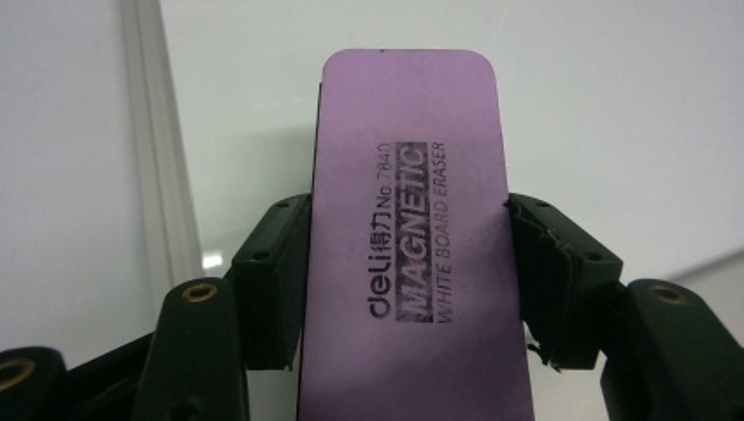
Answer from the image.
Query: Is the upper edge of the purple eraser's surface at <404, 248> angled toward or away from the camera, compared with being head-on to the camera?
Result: Away
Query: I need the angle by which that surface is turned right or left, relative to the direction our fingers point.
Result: 1 degree right
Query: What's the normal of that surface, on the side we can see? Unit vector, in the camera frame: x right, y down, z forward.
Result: [0.02, -0.34, -0.94]
